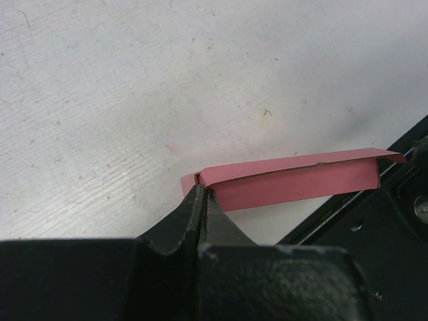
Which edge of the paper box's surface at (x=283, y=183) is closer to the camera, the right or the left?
the left edge
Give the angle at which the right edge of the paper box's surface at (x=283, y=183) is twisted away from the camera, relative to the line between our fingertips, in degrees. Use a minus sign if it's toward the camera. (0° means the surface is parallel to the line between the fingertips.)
14
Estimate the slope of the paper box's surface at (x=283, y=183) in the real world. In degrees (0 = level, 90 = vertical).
26°
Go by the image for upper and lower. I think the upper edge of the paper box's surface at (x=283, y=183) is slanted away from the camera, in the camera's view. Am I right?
nope
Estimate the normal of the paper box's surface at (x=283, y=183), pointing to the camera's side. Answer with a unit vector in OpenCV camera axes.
x=0.24, y=0.27, z=-0.93
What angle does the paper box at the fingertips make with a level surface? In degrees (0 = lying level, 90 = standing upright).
2°
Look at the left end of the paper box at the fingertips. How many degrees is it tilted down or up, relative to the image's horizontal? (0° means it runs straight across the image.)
8° down
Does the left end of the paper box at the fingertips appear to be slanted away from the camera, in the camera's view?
nope
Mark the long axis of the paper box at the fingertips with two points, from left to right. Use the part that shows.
(x=183, y=194) and (x=405, y=163)
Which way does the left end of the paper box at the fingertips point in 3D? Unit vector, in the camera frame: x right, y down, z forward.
x=-0.97, y=0.11, z=-0.21
